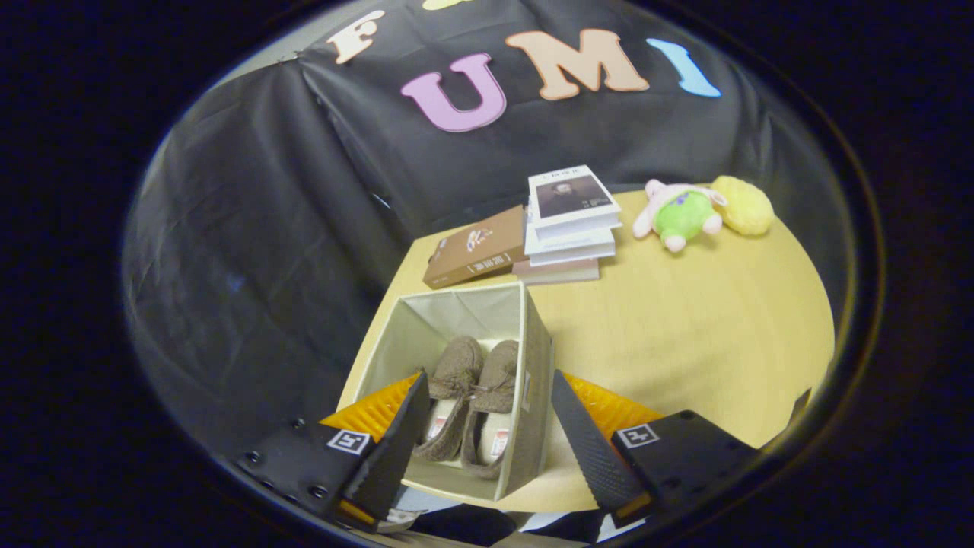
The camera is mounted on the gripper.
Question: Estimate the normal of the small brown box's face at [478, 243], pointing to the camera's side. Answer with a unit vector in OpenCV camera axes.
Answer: x=-0.53, y=-0.62, z=-0.58

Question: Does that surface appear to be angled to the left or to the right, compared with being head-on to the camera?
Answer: Left.

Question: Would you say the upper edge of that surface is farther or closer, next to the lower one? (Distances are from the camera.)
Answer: Farther.

